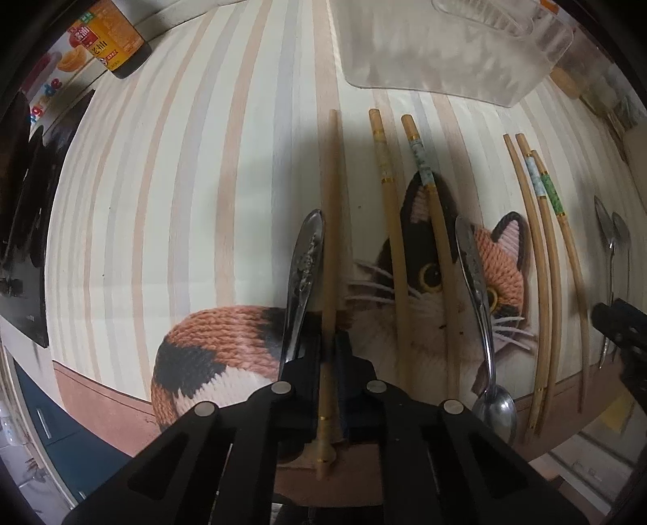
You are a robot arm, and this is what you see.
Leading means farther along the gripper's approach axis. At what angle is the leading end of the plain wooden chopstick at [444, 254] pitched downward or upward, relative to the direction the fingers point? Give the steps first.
Ends: upper [406, 114]; lower [454, 399]
Axis, lower to upper (right, down, forward): x=-0.15, y=-0.99, z=0.08
Fingers: x=0.00, y=-0.22, z=0.98
Result: upward by 73 deg
